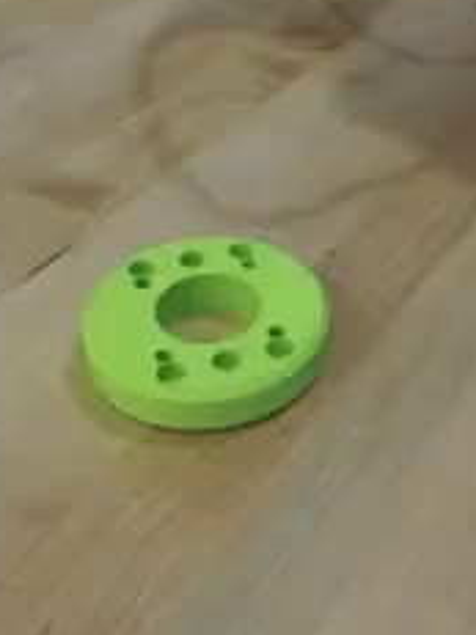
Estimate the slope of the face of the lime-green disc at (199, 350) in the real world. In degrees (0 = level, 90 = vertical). 0°
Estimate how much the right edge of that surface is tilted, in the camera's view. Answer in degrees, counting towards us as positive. 5
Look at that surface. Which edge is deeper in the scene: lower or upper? The upper edge
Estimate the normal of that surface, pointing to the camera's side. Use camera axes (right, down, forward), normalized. x=-0.03, y=-0.72, z=-0.69
